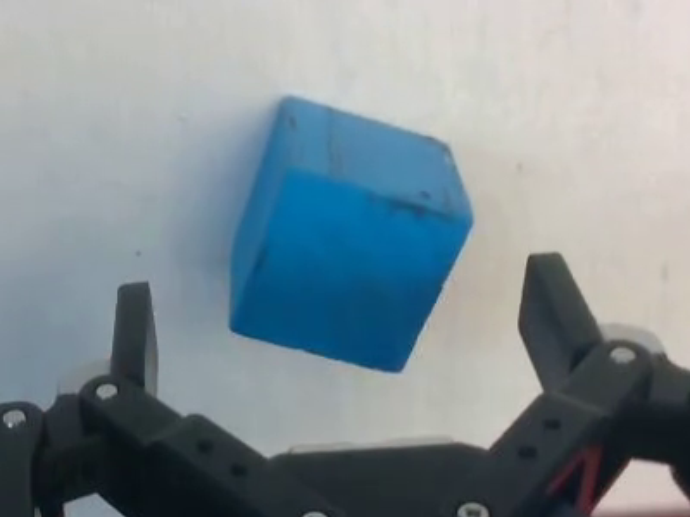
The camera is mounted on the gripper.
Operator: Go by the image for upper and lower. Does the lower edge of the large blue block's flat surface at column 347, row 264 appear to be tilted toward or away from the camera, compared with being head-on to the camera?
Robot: away from the camera
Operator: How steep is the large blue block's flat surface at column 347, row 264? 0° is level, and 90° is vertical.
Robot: 3°
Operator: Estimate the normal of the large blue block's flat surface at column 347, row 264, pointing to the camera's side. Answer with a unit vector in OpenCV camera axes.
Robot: [0.07, 0.49, -0.87]
